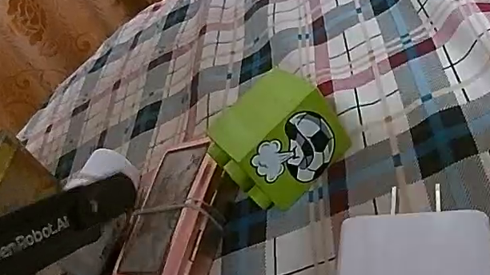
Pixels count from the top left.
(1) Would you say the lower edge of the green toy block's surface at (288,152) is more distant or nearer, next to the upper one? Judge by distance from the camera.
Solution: More distant
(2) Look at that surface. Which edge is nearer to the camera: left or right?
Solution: The left edge
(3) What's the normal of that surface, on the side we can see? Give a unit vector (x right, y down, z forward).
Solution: (0.41, 0.33, -0.85)
